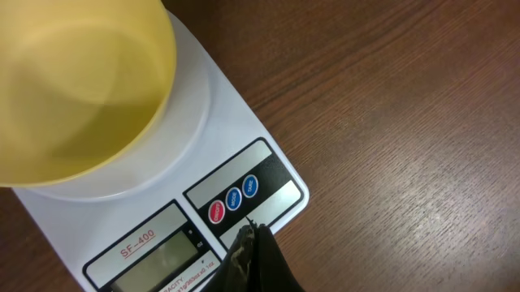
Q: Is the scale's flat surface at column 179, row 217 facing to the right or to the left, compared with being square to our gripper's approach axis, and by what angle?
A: 14° to the right
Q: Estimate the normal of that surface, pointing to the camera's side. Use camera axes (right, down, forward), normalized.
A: (0.21, -0.12, -0.97)
